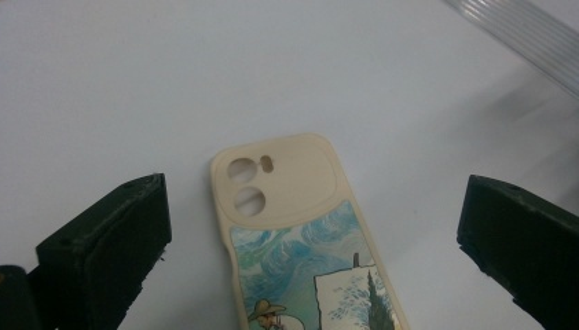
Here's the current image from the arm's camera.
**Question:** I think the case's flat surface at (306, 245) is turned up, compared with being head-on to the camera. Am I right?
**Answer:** yes

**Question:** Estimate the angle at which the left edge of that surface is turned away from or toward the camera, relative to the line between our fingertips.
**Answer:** 5° toward the camera

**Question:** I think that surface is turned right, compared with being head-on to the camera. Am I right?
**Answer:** yes

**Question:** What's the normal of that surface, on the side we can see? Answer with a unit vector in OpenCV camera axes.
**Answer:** x=0.10, y=-0.51, z=-0.86

